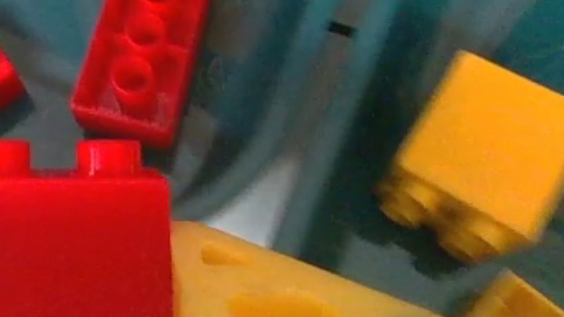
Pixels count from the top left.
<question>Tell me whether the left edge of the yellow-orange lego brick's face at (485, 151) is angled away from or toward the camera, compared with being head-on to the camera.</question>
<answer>Toward</answer>
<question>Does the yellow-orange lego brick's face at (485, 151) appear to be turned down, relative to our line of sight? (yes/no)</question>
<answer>No</answer>
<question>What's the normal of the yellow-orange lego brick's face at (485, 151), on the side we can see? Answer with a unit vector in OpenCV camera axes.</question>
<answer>(0.10, -0.28, -0.96)</answer>
